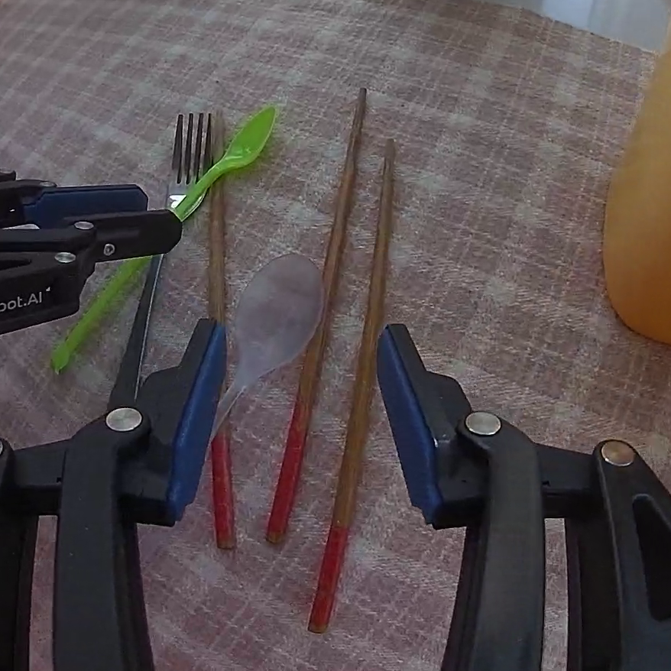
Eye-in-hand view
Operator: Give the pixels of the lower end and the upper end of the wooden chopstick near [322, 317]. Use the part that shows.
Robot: [274, 543] and [363, 88]
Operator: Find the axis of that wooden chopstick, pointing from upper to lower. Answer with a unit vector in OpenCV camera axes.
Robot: [-0.17, 0.96, -0.22]
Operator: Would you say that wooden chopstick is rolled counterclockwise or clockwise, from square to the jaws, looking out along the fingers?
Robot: Clockwise.
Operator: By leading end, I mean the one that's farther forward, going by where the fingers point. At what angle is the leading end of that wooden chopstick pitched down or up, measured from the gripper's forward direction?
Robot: 48° up.
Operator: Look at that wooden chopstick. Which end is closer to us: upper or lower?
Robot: Lower.
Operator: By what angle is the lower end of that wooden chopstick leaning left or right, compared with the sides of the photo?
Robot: 11° left.
